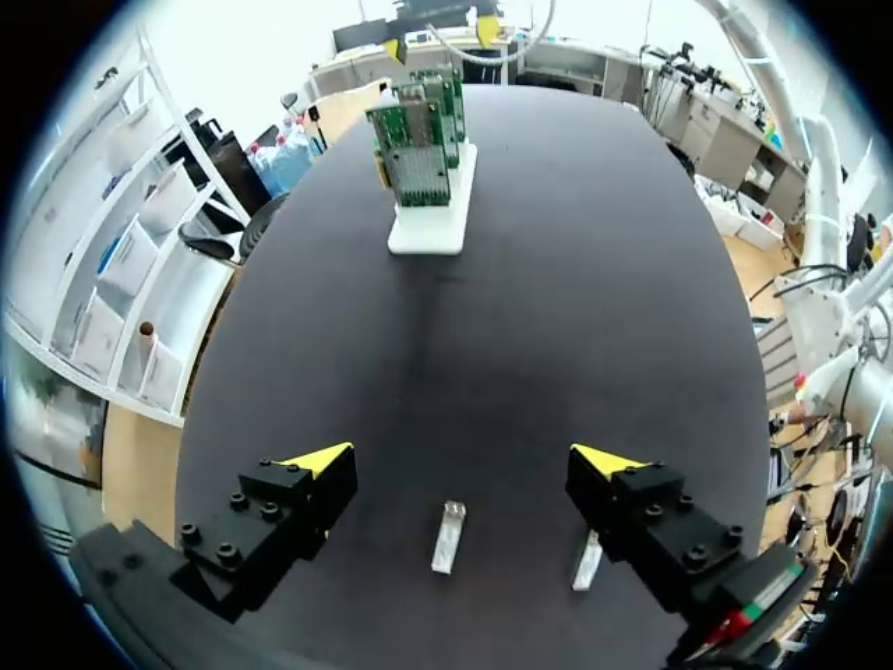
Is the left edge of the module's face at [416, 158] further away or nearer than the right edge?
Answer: Further away
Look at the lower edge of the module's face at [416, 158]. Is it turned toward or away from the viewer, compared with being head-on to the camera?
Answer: Away
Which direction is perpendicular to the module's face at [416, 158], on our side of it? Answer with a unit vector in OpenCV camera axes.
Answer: [-0.12, 0.89, -0.43]
